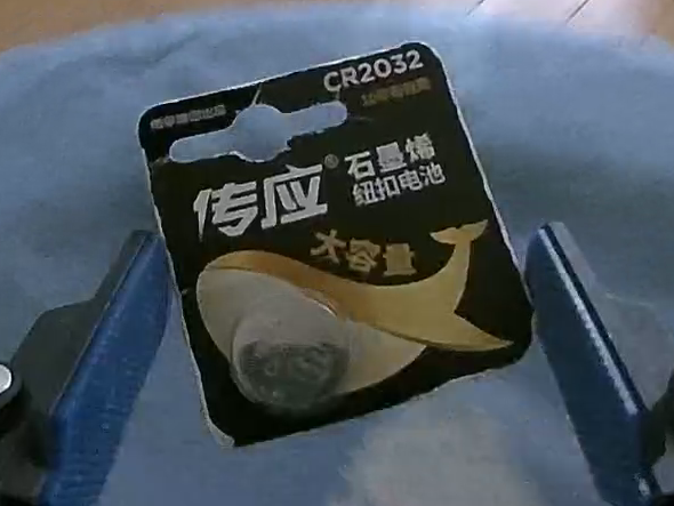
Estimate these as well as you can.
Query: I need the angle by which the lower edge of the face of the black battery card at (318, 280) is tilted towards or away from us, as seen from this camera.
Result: 11 degrees towards
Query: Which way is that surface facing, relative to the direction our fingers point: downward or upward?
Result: up
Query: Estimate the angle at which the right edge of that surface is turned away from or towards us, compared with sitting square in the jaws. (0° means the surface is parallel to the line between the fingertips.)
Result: 1 degree towards
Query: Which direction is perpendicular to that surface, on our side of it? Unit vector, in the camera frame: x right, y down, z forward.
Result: x=-0.03, y=-0.22, z=-0.98
